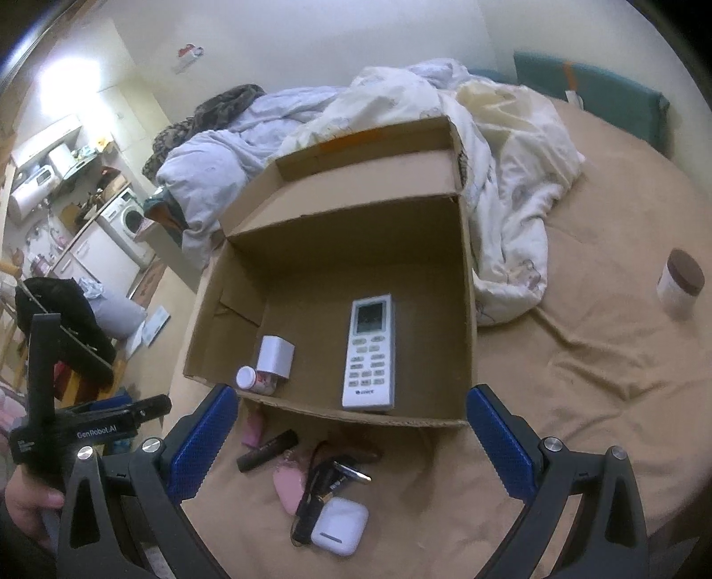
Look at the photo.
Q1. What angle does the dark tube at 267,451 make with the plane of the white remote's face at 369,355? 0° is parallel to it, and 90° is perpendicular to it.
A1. 5°.

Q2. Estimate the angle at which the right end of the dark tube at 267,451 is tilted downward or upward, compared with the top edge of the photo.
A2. 30° upward.

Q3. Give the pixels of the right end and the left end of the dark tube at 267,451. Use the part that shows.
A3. 297,434 and 237,468

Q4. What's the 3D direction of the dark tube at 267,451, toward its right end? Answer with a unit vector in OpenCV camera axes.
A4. x=0.82, y=-0.54, z=0.18

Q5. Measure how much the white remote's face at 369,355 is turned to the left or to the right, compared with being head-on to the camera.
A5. 22° to the left.

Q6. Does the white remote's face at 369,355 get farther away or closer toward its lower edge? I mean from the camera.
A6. Closer.

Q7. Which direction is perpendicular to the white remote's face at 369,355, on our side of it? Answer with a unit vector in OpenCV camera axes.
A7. x=-0.37, y=-0.63, z=-0.68

